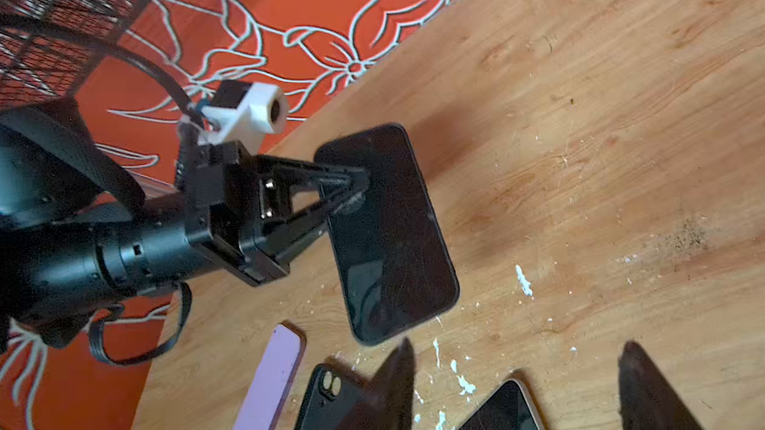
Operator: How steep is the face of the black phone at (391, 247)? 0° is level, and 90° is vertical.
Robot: 28°
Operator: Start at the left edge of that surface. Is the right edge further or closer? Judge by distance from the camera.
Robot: Closer
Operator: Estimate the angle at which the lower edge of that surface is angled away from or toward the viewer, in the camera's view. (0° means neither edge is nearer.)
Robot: 13° toward the viewer
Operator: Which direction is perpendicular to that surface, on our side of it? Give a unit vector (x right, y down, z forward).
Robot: (-0.40, -0.27, -0.88)
